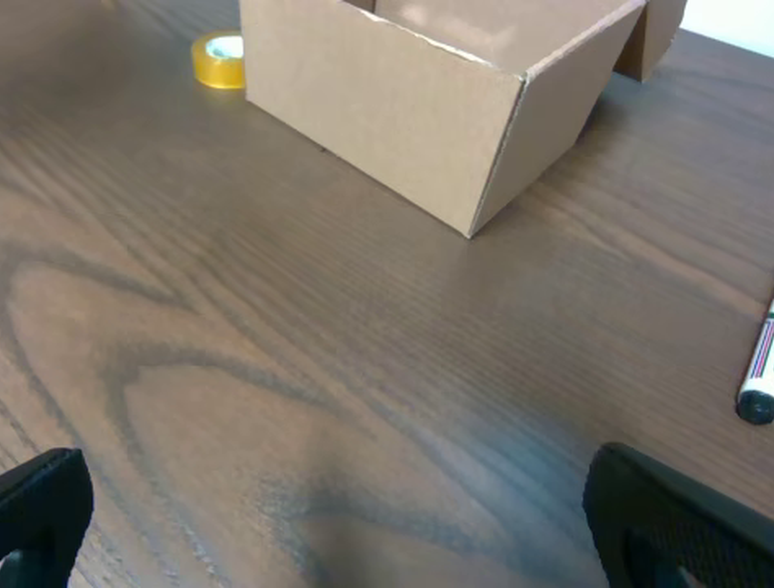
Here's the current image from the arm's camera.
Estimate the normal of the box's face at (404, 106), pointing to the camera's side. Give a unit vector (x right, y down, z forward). [-0.62, 0.56, -0.54]
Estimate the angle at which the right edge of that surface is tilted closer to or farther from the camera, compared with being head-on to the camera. closer by 40 deg
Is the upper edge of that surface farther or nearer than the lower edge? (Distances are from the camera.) nearer
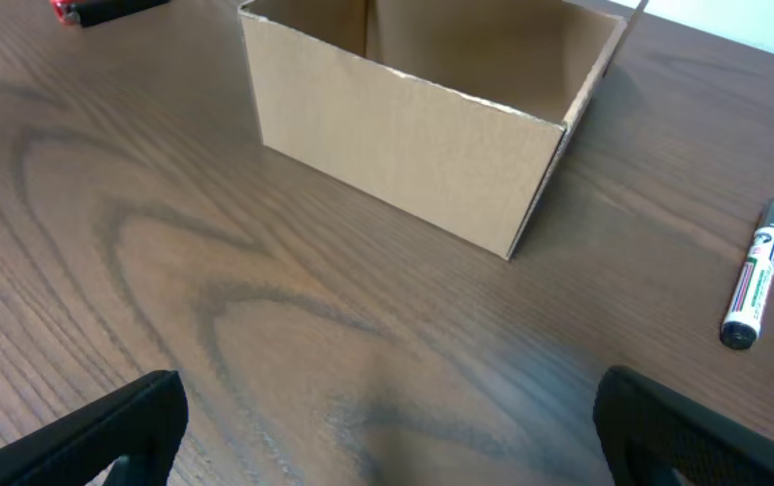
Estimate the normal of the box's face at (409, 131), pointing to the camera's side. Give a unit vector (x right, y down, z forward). [-0.51, 0.67, -0.53]
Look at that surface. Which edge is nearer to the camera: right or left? right
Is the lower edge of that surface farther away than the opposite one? yes
